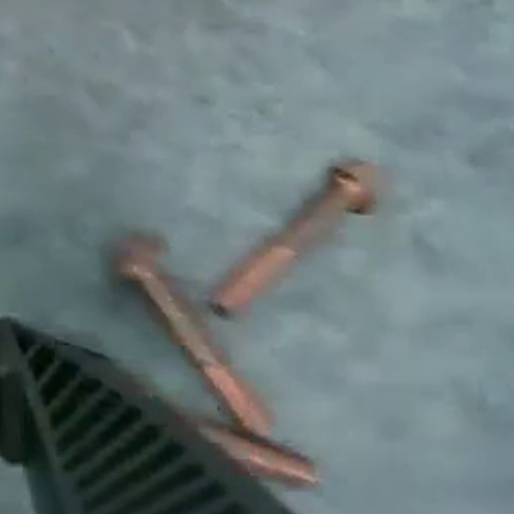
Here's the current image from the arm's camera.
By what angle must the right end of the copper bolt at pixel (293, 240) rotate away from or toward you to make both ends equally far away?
Turn it 28 deg toward me
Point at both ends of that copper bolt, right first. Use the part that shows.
(374, 167) and (215, 311)
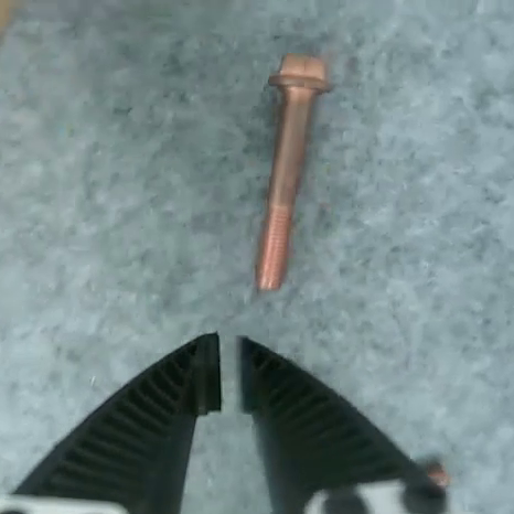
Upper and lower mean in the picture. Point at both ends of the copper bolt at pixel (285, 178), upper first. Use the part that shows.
(305, 55) and (268, 290)
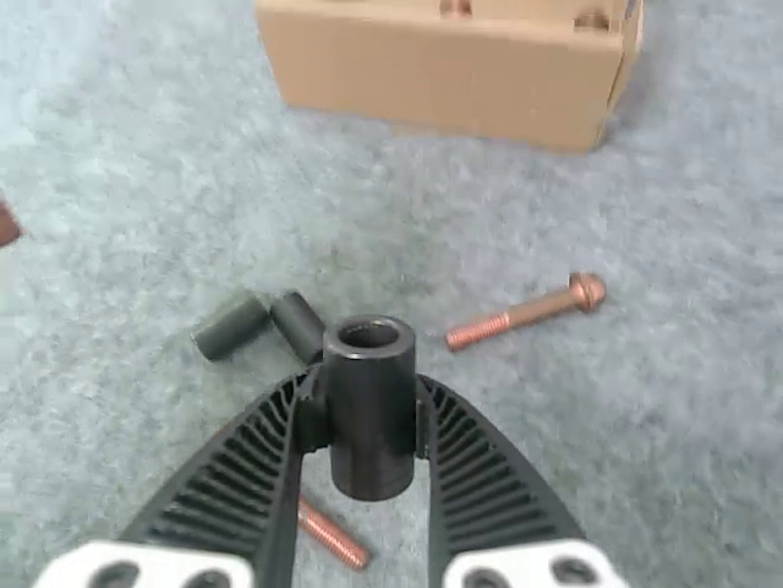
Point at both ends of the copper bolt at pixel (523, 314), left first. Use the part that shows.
(446, 341) and (605, 286)
